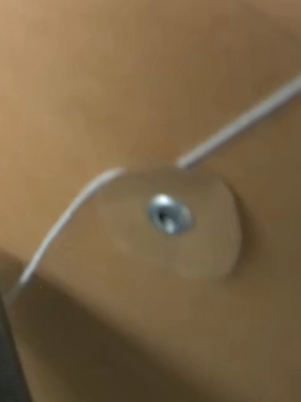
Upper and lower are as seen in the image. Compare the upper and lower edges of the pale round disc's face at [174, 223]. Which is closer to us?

upper

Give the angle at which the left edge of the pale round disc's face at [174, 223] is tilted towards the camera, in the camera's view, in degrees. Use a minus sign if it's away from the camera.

-11

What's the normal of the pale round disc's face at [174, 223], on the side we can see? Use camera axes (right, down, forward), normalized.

x=-0.19, y=0.56, z=-0.81

